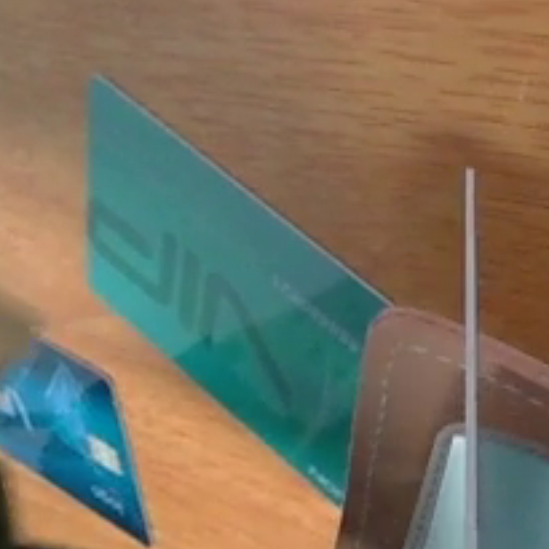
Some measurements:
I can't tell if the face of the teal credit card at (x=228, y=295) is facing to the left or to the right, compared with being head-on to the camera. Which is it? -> Left
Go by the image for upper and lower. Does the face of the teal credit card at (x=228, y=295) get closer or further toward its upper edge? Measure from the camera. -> Closer
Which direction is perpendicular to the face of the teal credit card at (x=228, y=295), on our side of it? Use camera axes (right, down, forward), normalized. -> [-0.71, 0.42, -0.56]
